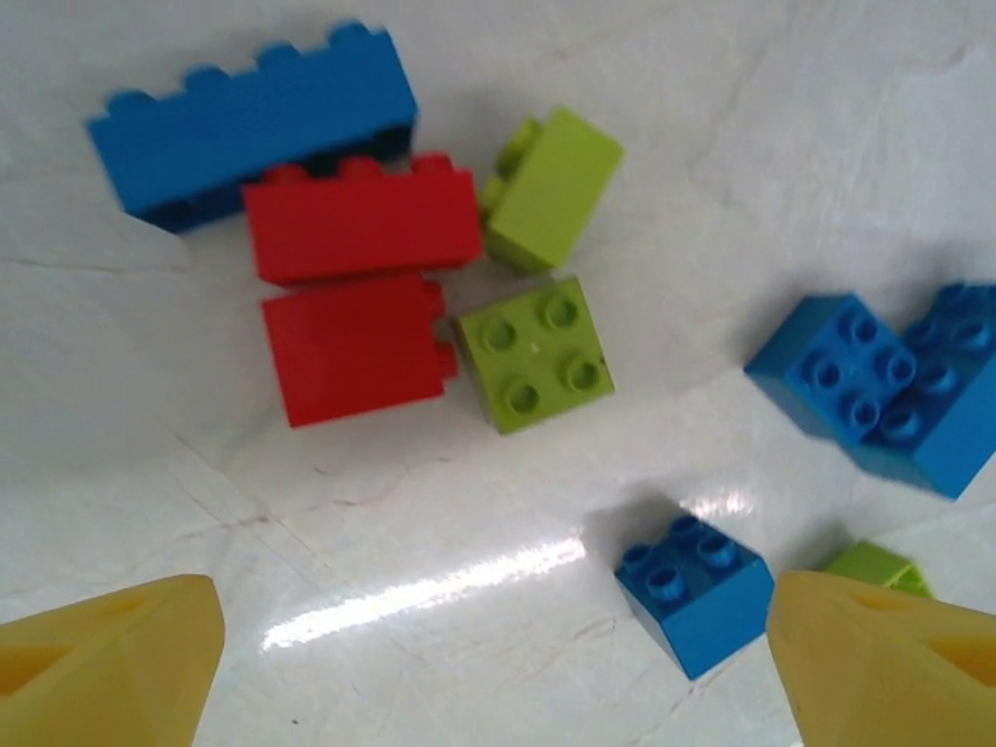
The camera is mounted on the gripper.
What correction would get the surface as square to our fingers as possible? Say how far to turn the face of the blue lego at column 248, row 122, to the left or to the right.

turn it 10° to the left

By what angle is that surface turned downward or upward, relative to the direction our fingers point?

21° upward

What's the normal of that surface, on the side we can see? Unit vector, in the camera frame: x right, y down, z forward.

x=0.18, y=0.08, z=-0.98

